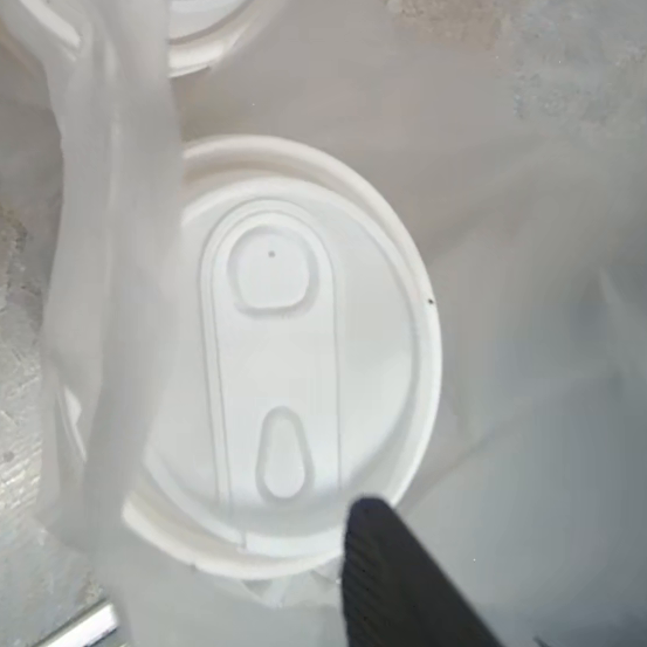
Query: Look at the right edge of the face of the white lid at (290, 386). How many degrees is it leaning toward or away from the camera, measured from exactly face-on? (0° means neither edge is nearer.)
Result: away by 21 degrees
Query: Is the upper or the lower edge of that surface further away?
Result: lower
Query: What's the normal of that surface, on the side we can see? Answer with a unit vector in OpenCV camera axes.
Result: [0.39, 0.12, -0.92]
